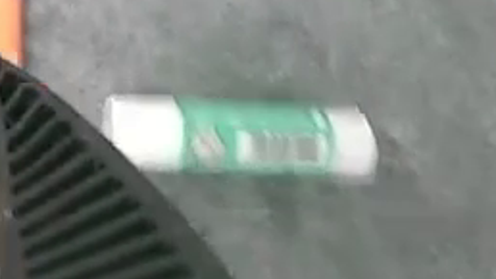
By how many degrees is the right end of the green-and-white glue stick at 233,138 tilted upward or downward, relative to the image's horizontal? 3 degrees down.
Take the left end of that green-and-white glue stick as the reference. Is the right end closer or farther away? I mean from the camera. Farther away.
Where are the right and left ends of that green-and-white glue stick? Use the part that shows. 377,145 and 102,131
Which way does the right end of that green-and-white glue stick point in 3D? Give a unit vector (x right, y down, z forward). (0.95, 0.01, 0.30)
